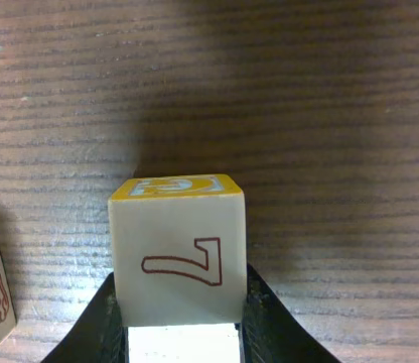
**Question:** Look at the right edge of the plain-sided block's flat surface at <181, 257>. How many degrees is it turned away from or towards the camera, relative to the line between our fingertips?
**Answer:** towards the camera by 1 degree

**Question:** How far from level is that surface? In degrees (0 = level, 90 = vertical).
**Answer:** 5 degrees

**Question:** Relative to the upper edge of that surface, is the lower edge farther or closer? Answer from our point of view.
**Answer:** farther

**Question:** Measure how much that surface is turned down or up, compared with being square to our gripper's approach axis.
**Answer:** up by 18 degrees

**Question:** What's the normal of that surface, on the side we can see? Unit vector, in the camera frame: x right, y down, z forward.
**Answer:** (0.09, 0.12, -0.99)

